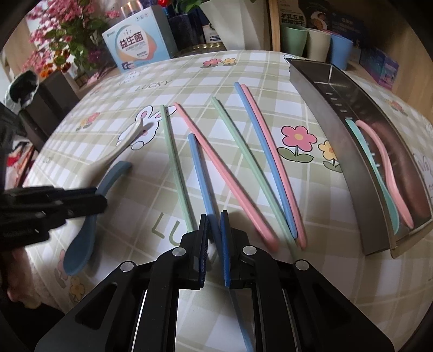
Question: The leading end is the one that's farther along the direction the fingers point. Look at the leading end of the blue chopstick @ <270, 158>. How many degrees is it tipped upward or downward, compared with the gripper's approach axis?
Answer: up by 43 degrees

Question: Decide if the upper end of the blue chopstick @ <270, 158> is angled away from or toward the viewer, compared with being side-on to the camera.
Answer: away

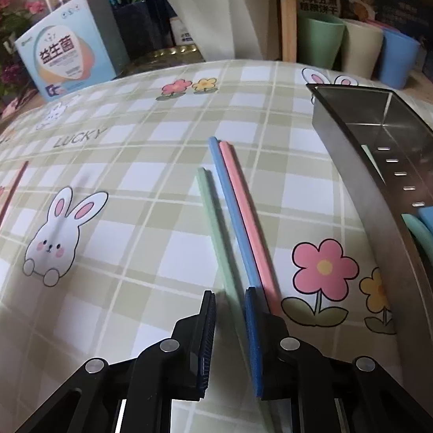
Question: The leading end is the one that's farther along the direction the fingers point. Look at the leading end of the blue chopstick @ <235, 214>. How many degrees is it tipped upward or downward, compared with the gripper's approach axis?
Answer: up by 46 degrees

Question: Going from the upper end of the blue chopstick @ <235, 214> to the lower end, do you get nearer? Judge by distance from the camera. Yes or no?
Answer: yes

